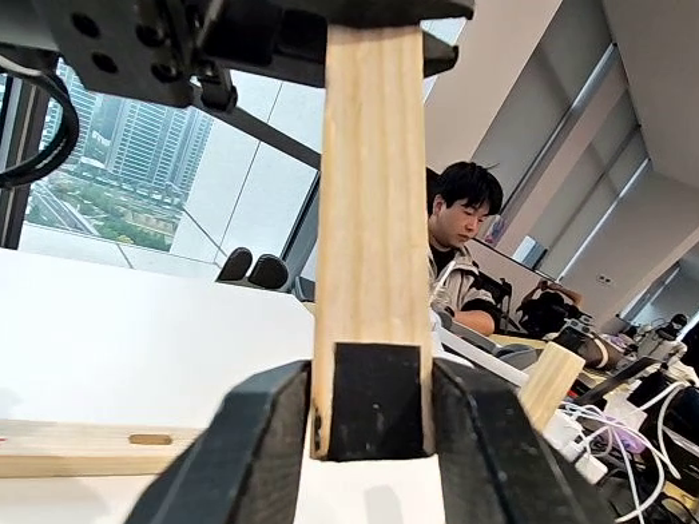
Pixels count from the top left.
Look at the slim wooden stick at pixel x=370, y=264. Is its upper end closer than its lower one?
Nope

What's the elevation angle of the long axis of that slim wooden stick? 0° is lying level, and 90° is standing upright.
44°

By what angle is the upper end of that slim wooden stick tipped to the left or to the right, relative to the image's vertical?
Right by 2°

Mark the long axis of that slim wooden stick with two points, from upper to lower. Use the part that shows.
x=378, y=24 and x=363, y=459

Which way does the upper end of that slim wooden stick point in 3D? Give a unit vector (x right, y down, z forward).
[0.05, -0.88, 0.48]

